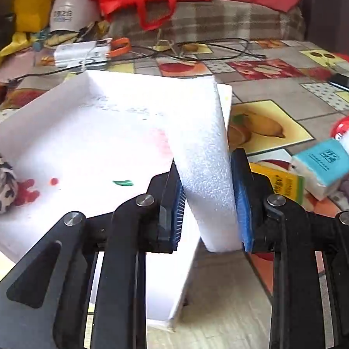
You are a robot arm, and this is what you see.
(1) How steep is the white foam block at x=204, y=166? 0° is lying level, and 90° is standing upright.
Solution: 70 degrees.
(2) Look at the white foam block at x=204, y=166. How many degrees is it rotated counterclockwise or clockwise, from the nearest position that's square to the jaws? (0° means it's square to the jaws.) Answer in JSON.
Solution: {"direction": "CCW", "degrees": 11}
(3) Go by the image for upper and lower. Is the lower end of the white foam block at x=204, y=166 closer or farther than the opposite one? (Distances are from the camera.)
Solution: Farther.
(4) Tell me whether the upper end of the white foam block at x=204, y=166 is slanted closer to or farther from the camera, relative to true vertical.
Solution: Farther.
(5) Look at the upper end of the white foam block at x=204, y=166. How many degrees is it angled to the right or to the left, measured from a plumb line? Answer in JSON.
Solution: {"direction": "left", "degrees": 15}
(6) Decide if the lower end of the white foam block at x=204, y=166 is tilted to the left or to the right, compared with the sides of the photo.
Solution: Right.
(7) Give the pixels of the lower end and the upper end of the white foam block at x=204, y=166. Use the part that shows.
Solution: x=223, y=252 and x=186, y=79
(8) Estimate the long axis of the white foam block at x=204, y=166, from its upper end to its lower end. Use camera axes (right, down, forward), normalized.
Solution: [0.23, 0.86, 0.46]
